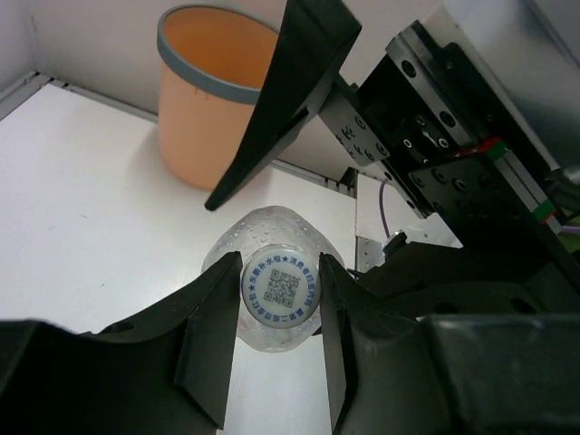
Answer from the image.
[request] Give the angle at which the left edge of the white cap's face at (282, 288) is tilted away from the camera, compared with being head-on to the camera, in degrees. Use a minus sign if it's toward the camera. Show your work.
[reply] Normal (right, down, forward): [0.07, -0.11, -0.99]
Result: -3
